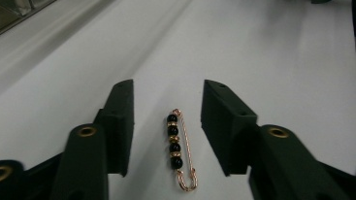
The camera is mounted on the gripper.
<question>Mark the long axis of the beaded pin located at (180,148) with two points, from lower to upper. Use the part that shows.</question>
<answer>(188,191) and (173,109)</answer>
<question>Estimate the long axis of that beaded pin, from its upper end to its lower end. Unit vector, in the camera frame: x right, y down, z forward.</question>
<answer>(0.17, 0.89, -0.42)</answer>
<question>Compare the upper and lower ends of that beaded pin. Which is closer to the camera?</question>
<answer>lower</answer>
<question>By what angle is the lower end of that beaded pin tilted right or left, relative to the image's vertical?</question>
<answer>10 degrees right</answer>
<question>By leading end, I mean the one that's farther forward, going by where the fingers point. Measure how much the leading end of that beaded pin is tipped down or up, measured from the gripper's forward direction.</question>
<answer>42 degrees up</answer>
